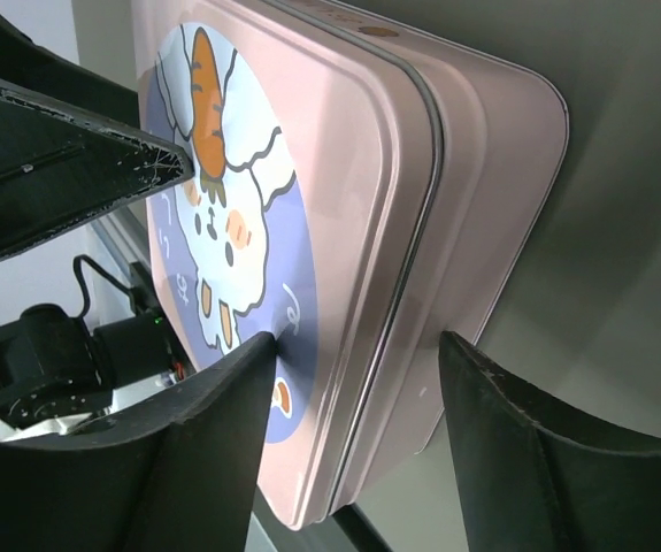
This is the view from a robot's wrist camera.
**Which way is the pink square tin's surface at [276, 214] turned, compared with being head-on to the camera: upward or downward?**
downward

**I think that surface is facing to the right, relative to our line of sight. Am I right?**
no

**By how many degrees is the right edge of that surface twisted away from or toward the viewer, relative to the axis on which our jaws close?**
toward the viewer by 51 degrees

